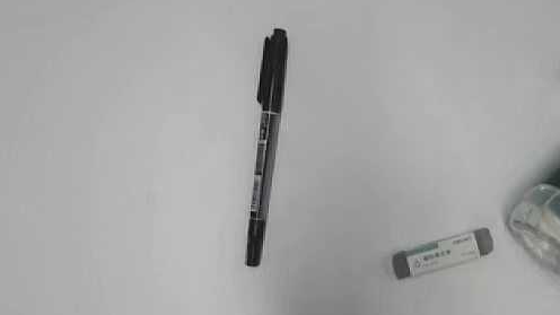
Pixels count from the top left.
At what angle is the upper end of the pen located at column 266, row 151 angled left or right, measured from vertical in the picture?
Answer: 6 deg right
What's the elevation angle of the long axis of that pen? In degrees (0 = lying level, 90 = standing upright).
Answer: 1 deg
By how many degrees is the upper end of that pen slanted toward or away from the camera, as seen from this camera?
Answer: 6 deg away
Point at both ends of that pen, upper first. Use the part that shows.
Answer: column 279, row 29 and column 253, row 266
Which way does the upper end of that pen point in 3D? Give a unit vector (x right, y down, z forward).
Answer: [0.12, -0.99, 0.09]
